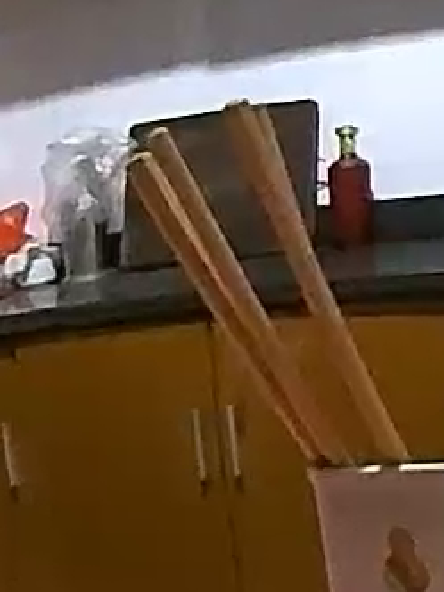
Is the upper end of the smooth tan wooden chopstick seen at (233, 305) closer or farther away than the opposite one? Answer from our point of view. Closer
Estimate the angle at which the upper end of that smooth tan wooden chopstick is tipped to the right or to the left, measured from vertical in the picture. 29° left
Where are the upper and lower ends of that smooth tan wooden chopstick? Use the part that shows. (143, 137) and (331, 470)
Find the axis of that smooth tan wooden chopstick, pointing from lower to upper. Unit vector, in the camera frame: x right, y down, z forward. (-0.51, -0.85, -0.16)
